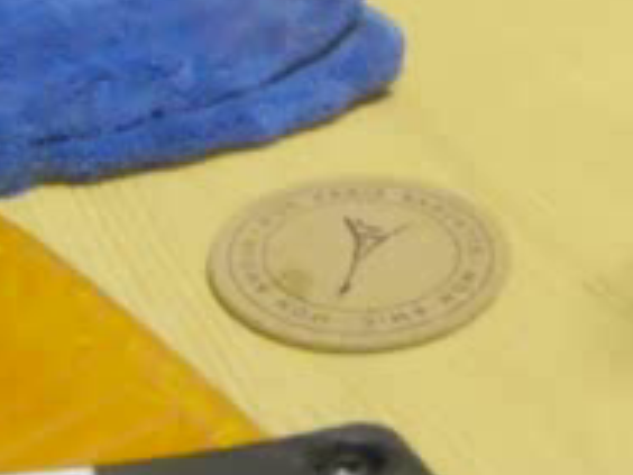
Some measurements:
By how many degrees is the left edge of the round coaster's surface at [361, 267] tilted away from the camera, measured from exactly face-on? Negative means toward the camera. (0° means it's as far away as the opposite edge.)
-8

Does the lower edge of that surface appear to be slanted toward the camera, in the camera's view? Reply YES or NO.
YES

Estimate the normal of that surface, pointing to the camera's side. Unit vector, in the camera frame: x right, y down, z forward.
[0.07, -0.75, -0.65]

